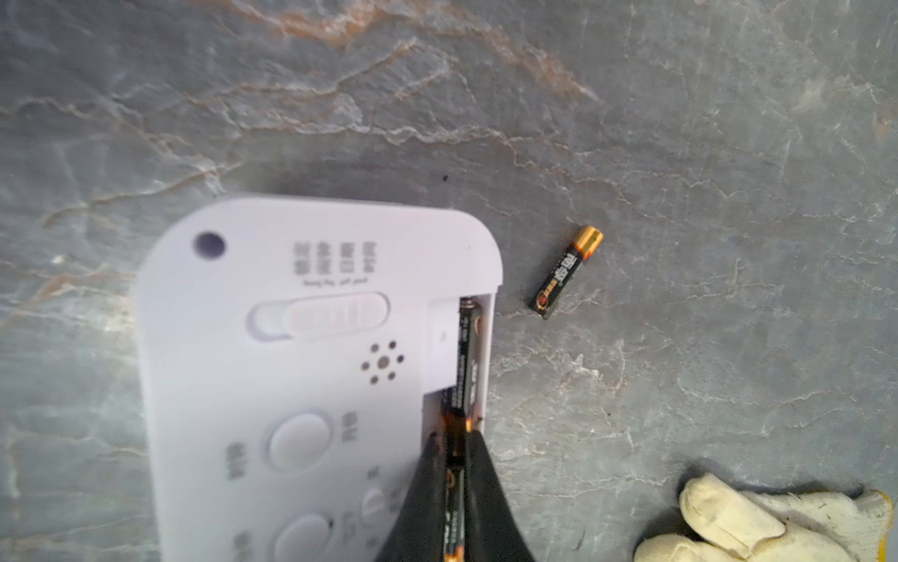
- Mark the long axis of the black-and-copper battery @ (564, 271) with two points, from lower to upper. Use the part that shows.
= (535, 311) and (596, 228)
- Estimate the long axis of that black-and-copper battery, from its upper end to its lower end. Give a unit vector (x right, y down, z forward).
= [-0.63, 0.78, -0.03]
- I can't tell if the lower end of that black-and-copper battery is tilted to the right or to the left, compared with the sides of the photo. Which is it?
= to the left
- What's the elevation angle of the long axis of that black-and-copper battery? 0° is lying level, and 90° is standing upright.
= 0°
